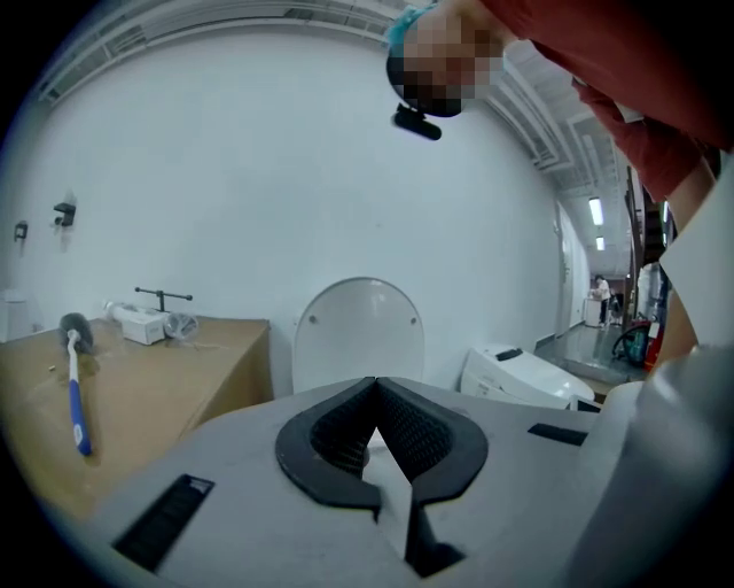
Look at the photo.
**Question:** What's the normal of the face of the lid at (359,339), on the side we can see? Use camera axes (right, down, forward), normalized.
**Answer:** [0.34, -0.01, -0.94]

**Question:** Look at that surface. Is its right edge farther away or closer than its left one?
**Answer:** Farther away.

